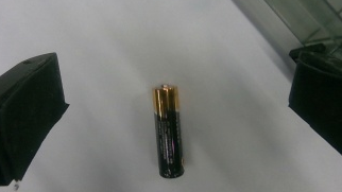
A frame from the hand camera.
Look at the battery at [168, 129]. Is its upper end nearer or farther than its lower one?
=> Nearer
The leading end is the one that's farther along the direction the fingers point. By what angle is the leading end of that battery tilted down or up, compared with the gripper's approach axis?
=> Up by 72 degrees
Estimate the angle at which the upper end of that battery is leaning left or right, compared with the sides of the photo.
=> Left by 5 degrees
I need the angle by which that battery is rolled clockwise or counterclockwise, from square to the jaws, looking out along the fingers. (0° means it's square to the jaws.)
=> Counterclockwise by 5 degrees
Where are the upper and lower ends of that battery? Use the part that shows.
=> [164, 85] and [172, 177]
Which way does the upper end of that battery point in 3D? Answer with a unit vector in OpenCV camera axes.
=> [-0.08, -0.99, -0.14]
